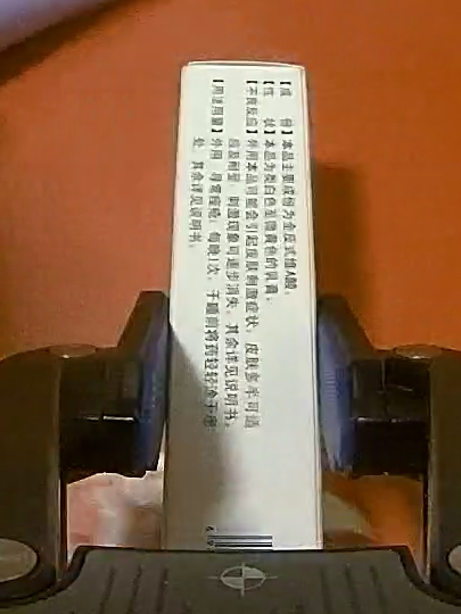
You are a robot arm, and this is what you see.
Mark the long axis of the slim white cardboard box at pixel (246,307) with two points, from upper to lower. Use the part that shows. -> (242,62) and (250,549)
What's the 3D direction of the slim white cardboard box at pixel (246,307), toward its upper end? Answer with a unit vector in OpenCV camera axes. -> x=-0.01, y=-0.93, z=0.36
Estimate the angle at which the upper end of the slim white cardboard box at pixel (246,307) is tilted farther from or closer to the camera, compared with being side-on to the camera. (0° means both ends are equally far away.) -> 23 degrees farther
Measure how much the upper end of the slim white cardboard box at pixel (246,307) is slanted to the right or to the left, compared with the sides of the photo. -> 1 degree left
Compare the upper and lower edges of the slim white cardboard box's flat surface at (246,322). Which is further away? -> upper
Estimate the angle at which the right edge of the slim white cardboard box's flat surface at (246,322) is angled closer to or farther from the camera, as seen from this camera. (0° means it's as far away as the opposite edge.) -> 1 degree closer
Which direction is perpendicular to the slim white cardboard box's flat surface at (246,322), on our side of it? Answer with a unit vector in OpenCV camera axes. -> x=-0.04, y=-0.36, z=-0.93
